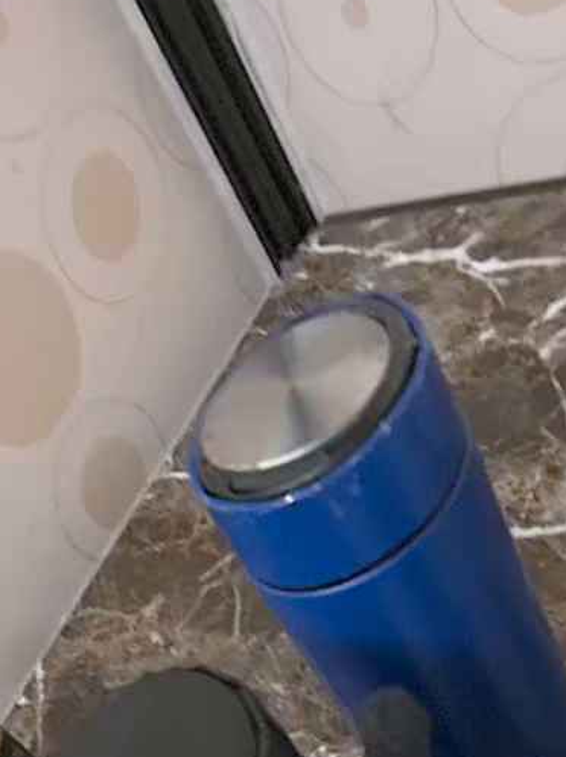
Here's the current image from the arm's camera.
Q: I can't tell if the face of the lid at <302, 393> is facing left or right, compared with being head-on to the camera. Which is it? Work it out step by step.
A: Normal (right, down, forward): x=-0.39, y=-0.76, z=-0.52
Result: Left
